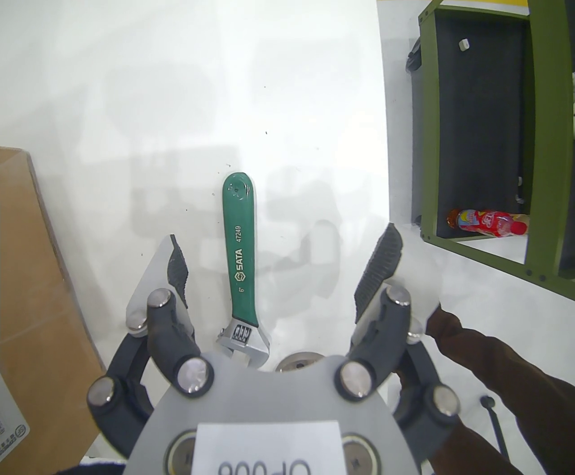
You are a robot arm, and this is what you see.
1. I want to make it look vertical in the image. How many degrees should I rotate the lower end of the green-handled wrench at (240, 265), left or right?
Turn it 1 degree left
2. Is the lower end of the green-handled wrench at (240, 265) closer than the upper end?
No
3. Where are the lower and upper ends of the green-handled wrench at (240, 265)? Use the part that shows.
(243, 369) and (238, 172)
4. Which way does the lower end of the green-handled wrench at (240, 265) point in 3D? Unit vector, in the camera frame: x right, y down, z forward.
(-0.03, 0.96, 0.26)
